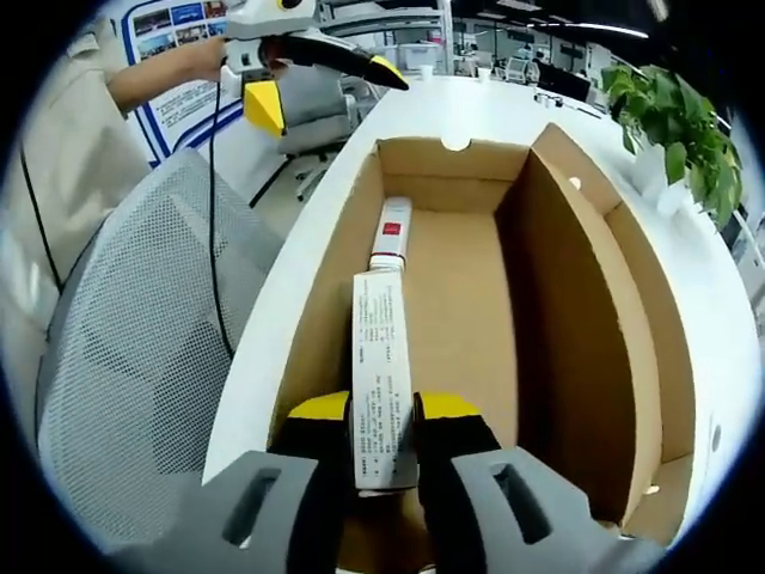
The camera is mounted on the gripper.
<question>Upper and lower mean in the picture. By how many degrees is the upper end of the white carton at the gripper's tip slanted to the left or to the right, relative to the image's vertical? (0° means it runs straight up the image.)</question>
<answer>Left by 2°</answer>
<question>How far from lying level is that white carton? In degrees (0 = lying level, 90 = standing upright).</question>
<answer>3°</answer>
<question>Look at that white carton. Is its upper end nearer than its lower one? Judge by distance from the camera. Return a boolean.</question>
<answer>False</answer>
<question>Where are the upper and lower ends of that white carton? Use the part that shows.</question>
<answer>378,271 and 384,489</answer>
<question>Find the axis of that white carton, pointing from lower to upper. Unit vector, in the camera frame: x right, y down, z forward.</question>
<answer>x=-0.03, y=-0.77, z=0.63</answer>
